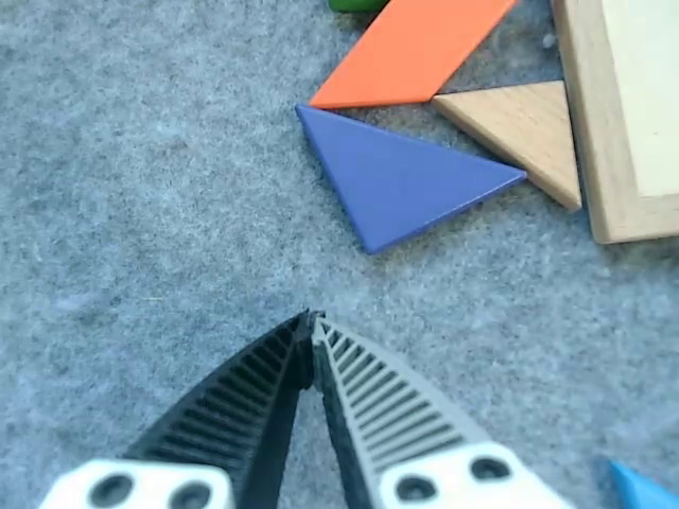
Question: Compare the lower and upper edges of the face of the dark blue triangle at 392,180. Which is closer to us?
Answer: lower

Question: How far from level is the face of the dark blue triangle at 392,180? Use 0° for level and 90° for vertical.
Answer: 1 degree

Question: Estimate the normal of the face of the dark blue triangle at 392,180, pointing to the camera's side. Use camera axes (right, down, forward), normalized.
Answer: (-0.10, -0.09, -0.99)

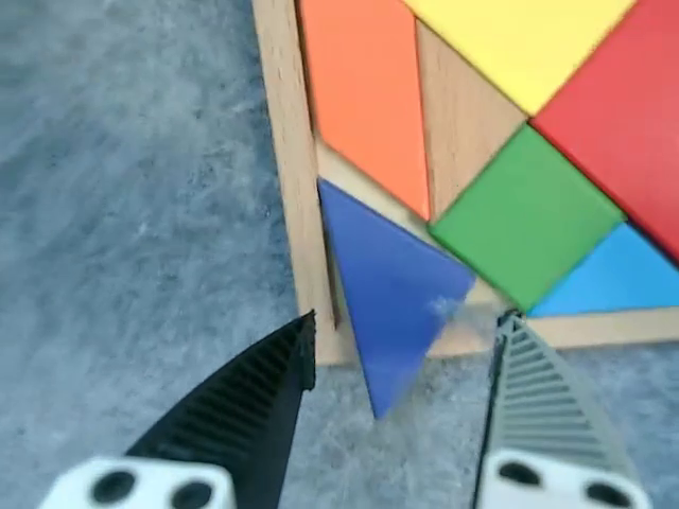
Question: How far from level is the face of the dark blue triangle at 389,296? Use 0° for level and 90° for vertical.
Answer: 3 degrees

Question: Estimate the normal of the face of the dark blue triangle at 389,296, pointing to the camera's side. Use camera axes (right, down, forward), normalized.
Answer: (-0.06, 0.27, -0.96)

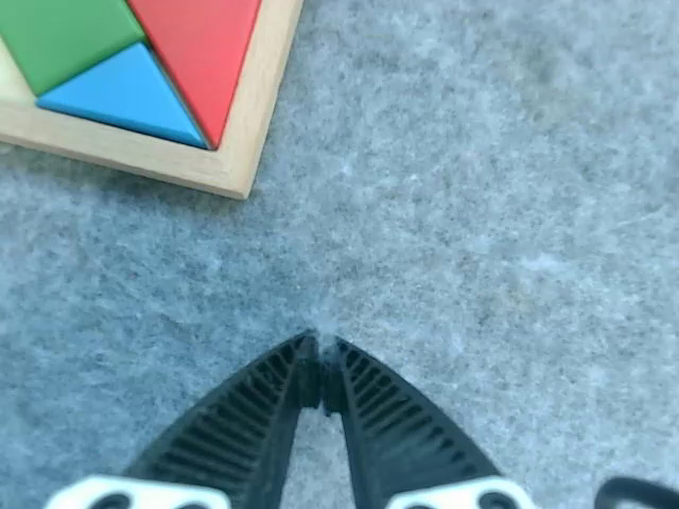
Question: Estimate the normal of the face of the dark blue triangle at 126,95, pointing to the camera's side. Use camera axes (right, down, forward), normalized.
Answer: (0.01, -0.13, -0.99)

